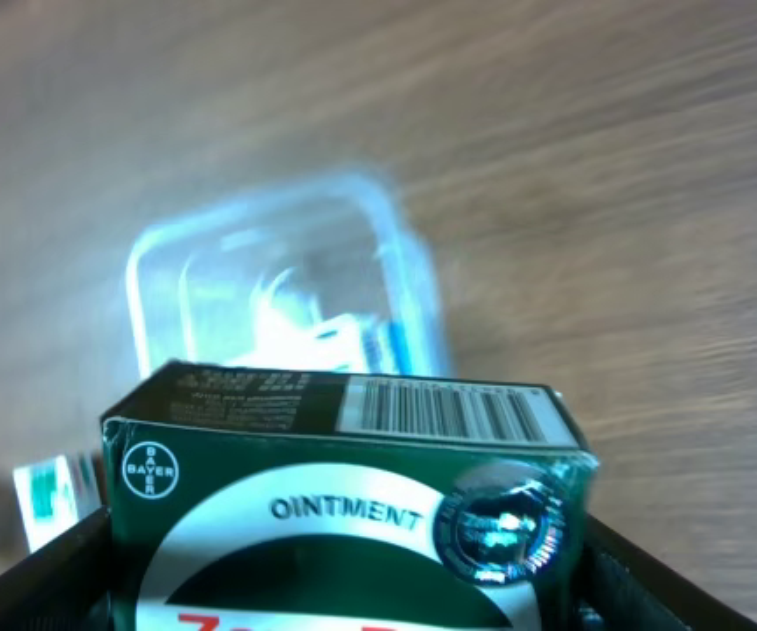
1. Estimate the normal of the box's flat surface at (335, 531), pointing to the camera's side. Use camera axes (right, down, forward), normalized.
x=-0.01, y=0.18, z=-0.98
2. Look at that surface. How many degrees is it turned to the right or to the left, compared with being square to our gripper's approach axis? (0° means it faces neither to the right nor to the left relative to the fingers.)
left by 3°
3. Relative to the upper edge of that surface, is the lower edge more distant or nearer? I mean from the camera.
more distant
